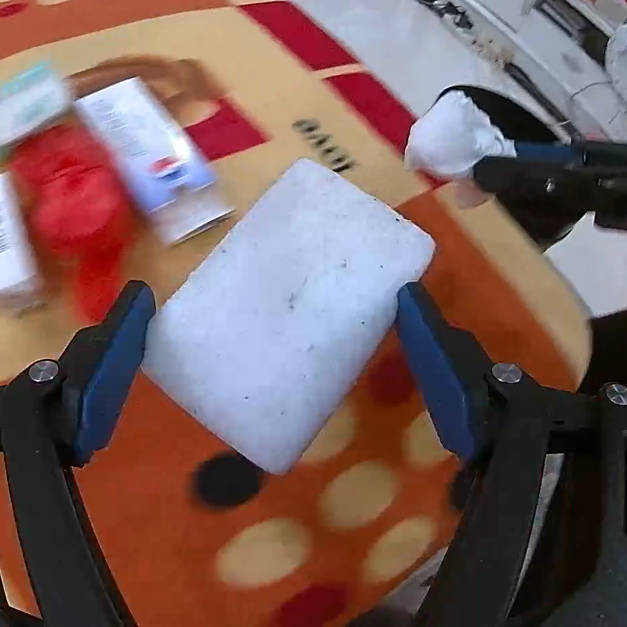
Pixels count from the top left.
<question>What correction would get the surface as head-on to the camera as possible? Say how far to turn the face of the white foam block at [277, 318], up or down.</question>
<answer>Turn it down by 12 degrees</answer>
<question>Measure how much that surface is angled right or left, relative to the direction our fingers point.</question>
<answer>Right by 2 degrees</answer>
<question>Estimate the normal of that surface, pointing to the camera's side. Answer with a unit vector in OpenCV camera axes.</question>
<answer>x=0.12, y=-0.22, z=-0.97</answer>
